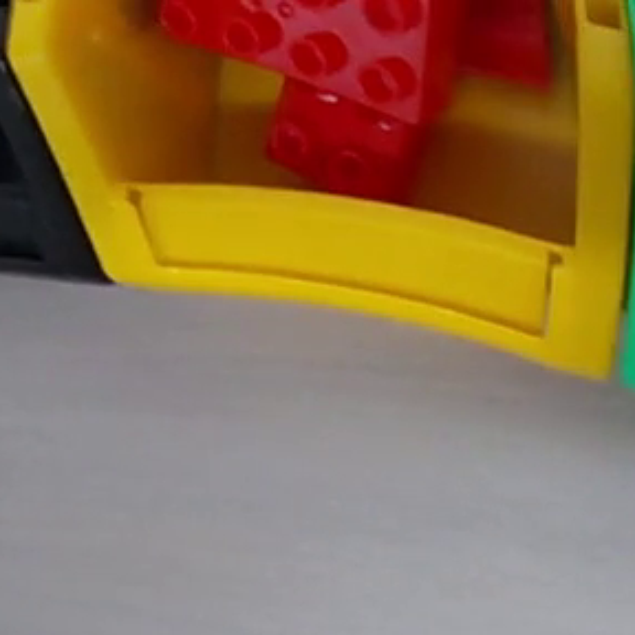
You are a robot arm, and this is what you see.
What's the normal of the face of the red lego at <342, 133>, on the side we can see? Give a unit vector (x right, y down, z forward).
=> (-0.29, 0.18, -0.94)
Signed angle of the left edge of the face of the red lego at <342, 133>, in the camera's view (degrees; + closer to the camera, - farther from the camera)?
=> -15
